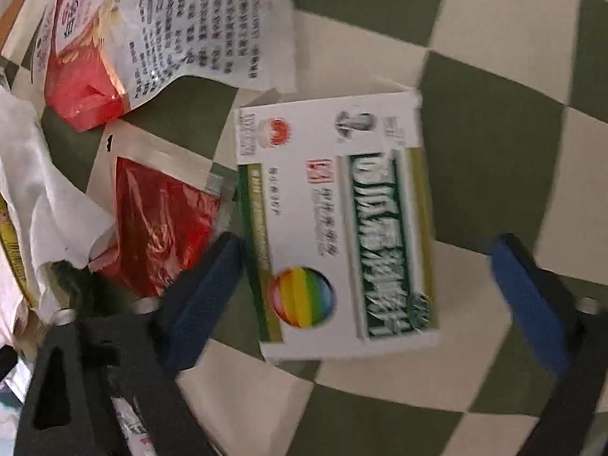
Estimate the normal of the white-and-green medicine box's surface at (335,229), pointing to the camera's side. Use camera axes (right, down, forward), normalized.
(-0.15, 0.11, -0.98)
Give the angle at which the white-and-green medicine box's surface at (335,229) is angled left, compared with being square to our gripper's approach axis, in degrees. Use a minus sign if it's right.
-3
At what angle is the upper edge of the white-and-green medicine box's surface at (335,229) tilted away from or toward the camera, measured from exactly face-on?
toward by 6 deg
